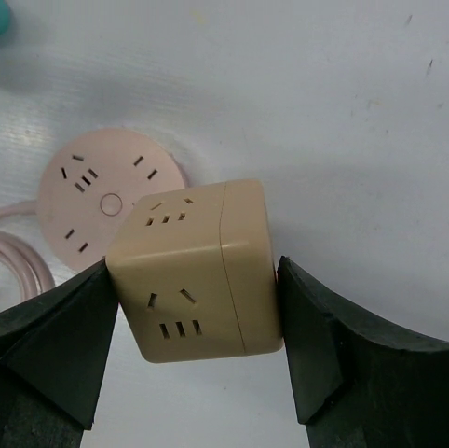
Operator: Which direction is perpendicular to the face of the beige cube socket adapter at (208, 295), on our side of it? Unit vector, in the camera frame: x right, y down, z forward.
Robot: x=-0.04, y=0.44, z=-0.90
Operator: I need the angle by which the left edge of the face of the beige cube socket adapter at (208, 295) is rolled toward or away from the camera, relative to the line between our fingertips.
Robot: away by 3 degrees
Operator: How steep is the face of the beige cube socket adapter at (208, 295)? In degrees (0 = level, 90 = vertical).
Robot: 26 degrees
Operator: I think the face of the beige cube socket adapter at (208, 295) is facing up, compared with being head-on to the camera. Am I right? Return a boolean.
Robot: false
